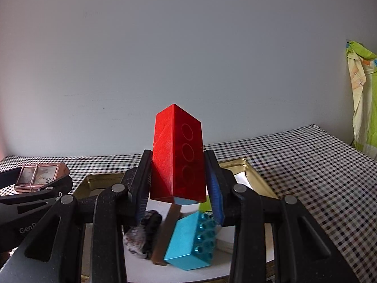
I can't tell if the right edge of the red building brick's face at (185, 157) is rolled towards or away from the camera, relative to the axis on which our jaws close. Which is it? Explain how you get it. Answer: Normal (right, down, forward): [0.66, -0.35, -0.66]
Line between the fingertips: [1.00, 0.00, 0.07]
Result: away
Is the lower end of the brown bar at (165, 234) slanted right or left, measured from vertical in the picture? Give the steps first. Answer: Ends: lower (153, 264); upper (177, 204)
Result: left
